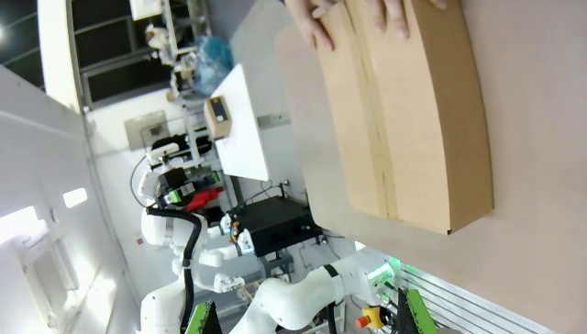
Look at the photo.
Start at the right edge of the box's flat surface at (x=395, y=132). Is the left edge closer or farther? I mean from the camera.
Farther
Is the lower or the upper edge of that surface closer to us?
Upper
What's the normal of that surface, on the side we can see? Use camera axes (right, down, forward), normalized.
(-0.89, 0.24, -0.38)
